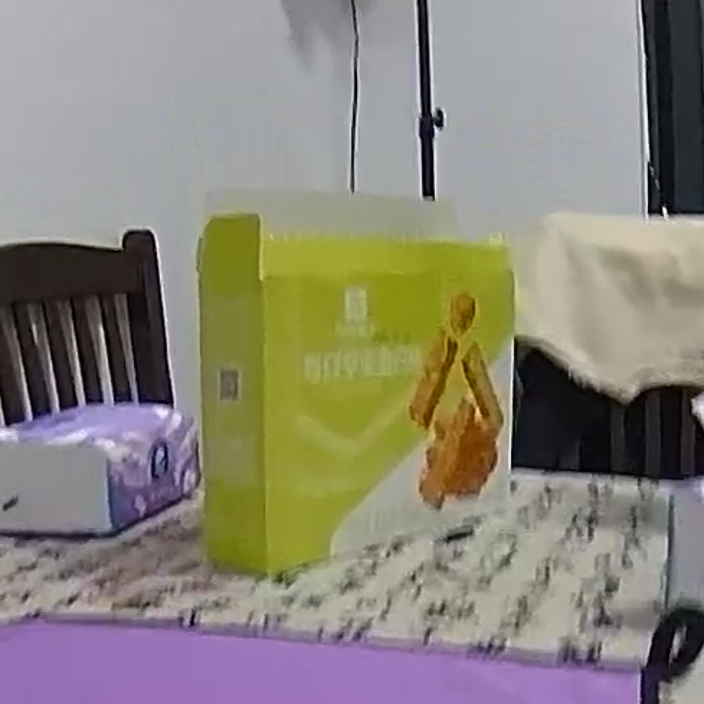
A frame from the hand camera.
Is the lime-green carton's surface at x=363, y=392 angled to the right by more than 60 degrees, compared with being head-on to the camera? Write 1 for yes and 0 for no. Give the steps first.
Normal (right, down, forward): x=0.72, y=0.07, z=-0.69
Result: 0
